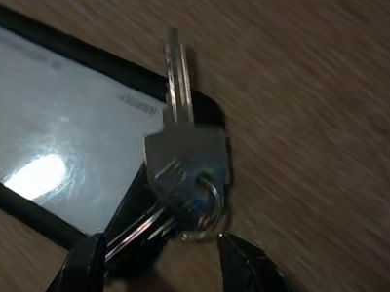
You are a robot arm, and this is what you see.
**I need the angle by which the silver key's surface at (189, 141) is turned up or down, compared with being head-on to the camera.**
up by 20°

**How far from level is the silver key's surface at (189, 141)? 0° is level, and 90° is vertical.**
8°

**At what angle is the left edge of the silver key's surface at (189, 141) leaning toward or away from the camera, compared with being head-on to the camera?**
toward by 2°

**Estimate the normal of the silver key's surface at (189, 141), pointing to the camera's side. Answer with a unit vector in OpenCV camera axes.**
(0.04, -0.33, -0.94)

